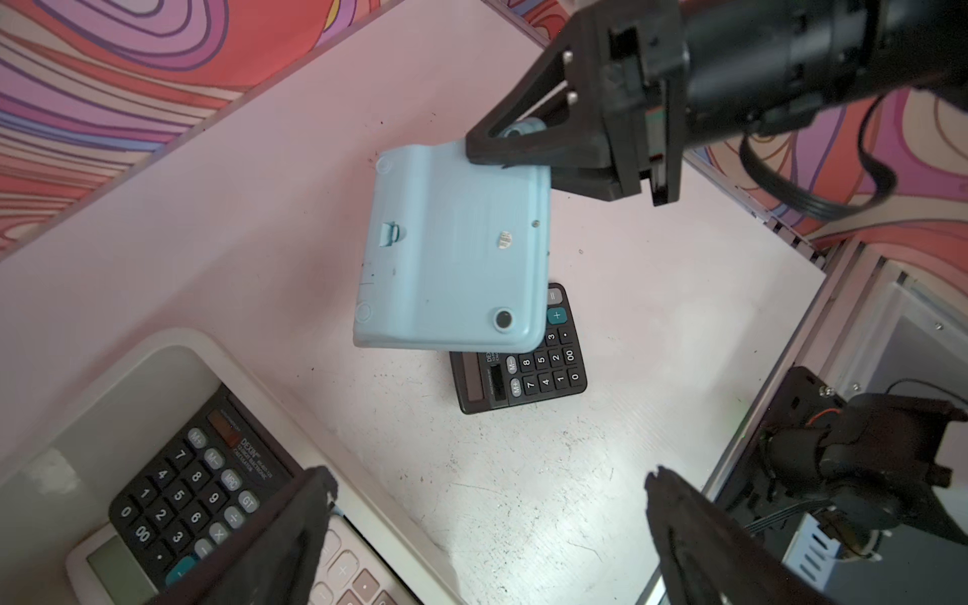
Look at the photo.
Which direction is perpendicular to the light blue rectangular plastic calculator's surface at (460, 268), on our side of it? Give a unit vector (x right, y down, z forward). [-0.31, -0.23, -0.92]
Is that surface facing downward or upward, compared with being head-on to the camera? up
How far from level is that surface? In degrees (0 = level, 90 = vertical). 22 degrees
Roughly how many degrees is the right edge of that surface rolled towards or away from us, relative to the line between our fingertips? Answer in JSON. {"direction": "towards", "degrees": 18}
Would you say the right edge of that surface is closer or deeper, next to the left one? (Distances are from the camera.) closer
